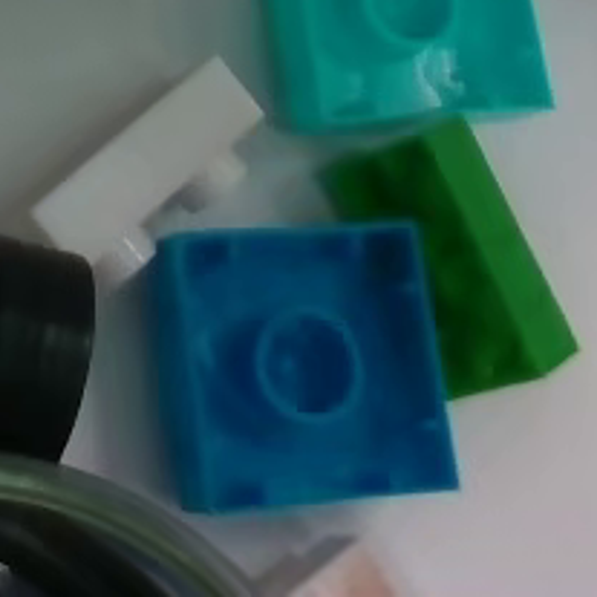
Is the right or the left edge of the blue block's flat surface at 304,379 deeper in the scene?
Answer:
Right
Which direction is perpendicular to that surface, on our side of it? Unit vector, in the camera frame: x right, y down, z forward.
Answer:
x=0.35, y=-0.05, z=-0.93
